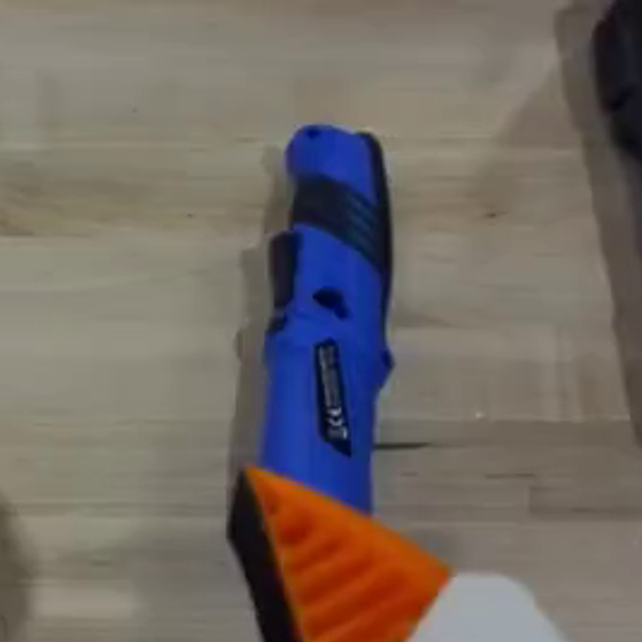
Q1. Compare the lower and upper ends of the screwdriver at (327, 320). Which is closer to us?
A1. Lower

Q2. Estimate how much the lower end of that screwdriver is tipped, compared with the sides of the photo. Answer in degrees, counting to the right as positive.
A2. -4

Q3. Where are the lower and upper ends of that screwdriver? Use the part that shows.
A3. (315, 508) and (339, 124)

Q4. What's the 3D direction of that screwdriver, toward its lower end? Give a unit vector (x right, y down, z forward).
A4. [-0.04, 0.92, -0.38]

